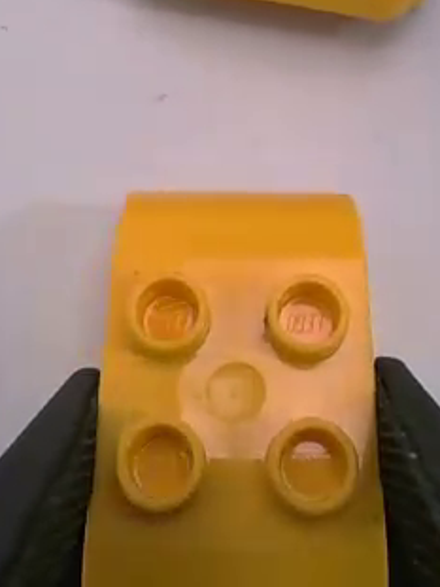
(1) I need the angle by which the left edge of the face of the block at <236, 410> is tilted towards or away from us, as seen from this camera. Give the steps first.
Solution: Normal (right, down, forward): [0.00, -0.25, -0.97]
Result: 1° towards
